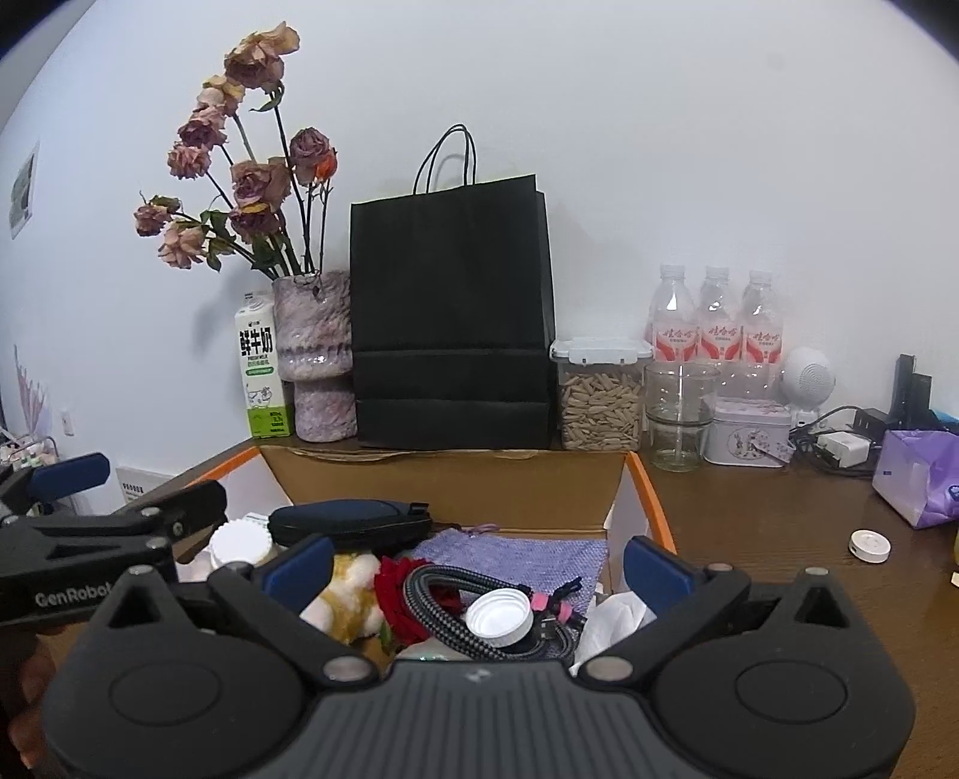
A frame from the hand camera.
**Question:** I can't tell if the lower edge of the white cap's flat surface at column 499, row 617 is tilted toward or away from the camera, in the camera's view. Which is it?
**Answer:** toward

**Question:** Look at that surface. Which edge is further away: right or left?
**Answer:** left

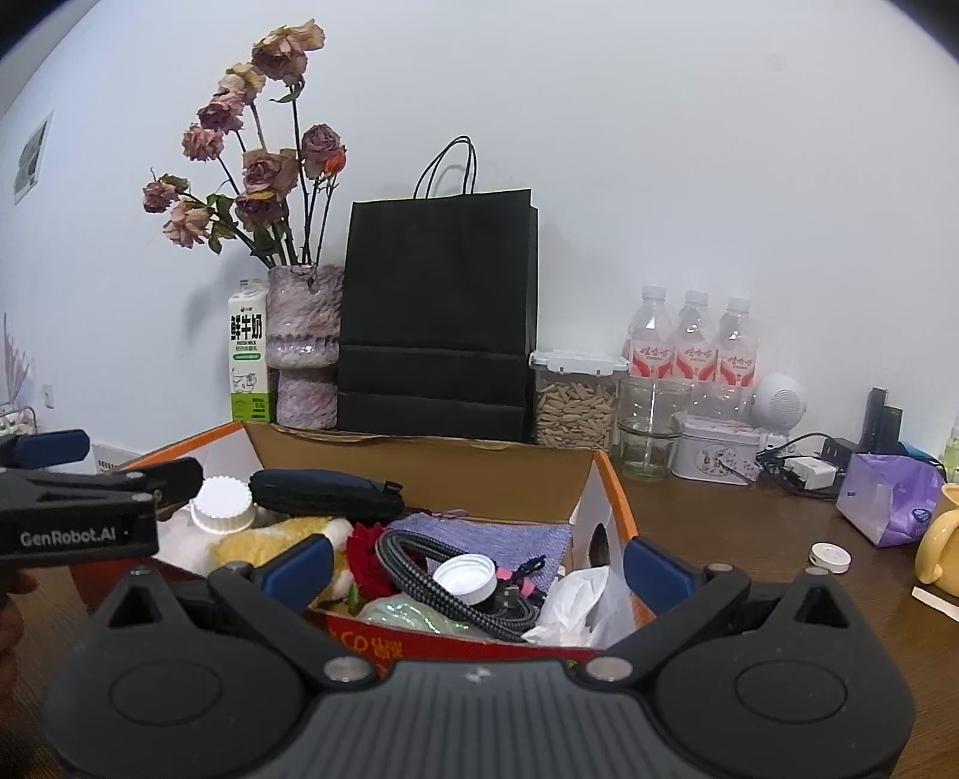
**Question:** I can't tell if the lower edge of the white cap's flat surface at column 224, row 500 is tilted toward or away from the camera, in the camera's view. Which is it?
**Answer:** toward

